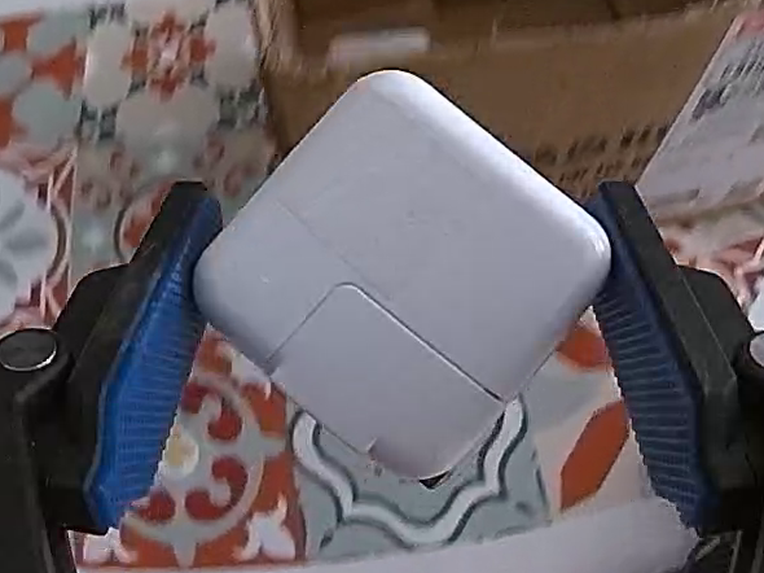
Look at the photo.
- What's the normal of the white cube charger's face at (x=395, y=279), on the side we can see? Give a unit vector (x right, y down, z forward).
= x=-0.02, y=0.03, z=-1.00
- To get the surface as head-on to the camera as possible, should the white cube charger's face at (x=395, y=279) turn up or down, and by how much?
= Turn it 1° up
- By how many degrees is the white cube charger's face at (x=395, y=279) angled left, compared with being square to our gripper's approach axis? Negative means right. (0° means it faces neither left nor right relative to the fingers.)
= 1
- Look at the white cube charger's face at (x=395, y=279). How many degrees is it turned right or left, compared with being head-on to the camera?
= 0°
